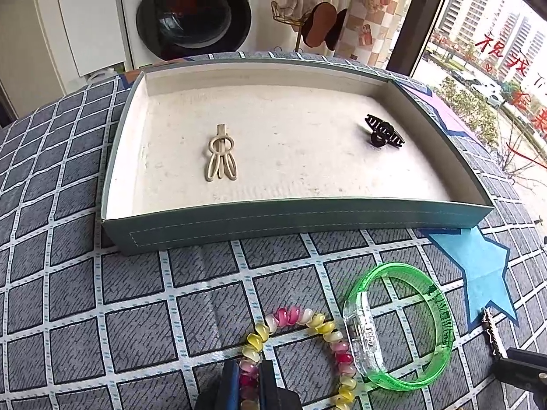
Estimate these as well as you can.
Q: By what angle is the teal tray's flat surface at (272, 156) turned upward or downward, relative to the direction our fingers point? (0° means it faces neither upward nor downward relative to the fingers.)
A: Upward by 33°.
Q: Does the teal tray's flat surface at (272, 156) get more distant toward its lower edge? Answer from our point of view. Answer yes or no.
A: No.
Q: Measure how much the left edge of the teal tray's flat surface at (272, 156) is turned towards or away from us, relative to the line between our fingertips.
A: Towards us by 3°.
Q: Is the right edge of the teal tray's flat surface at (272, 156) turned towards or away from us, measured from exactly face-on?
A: Away from us.
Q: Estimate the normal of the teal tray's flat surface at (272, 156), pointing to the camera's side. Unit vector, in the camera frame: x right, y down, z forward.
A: (0.15, -0.61, -0.78)
